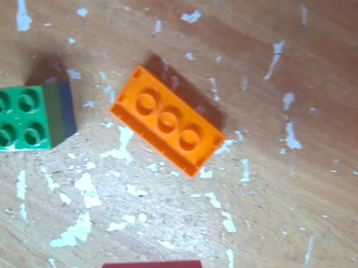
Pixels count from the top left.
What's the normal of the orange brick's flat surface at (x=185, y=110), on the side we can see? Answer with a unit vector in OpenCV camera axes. (-0.05, 0.18, -0.98)
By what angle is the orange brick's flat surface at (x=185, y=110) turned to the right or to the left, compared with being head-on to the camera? 2 deg to the left
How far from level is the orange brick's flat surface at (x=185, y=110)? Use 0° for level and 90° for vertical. 2 deg
